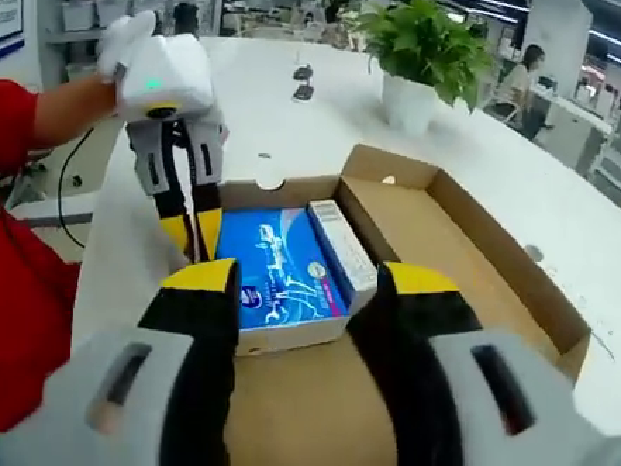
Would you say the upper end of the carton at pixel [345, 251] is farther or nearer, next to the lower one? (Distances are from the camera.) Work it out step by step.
Ends: upper [319, 197]; lower [371, 303]
Axis, lower to upper (right, down, forward): [-0.28, -0.71, 0.64]
Result: Farther.
